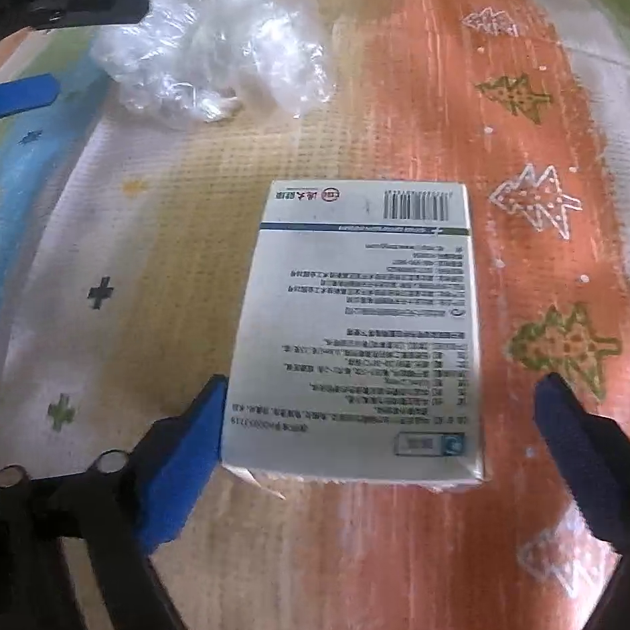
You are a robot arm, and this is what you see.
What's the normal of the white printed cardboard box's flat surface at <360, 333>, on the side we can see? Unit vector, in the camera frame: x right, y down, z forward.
(-0.20, -0.42, -0.89)

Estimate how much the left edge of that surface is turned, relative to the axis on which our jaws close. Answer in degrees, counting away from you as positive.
3

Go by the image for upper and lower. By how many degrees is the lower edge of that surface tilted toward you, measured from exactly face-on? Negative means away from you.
22

